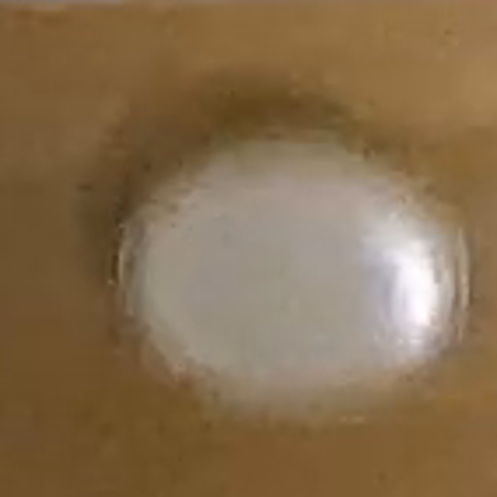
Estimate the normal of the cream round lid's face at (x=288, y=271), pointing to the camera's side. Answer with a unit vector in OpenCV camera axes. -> x=-0.09, y=0.41, z=-0.91
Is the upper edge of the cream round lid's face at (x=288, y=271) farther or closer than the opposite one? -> closer
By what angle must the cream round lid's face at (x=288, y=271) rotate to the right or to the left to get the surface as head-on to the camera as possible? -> turn it to the right by 5 degrees
